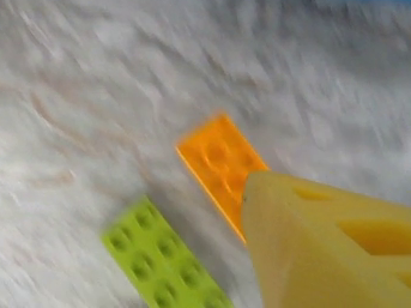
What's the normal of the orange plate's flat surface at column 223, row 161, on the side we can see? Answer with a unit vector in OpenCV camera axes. x=0.09, y=-0.01, z=-1.00
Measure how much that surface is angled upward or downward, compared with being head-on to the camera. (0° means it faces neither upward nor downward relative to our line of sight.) 0 degrees
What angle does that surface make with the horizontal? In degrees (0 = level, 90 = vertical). 3 degrees
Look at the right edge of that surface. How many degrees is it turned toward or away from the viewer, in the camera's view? 7 degrees away
